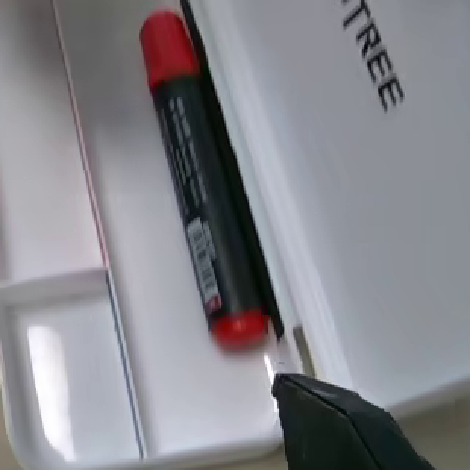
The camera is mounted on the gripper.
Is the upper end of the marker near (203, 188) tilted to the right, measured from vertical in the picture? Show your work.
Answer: Ends: upper (158, 11); lower (243, 347)
Result: nope
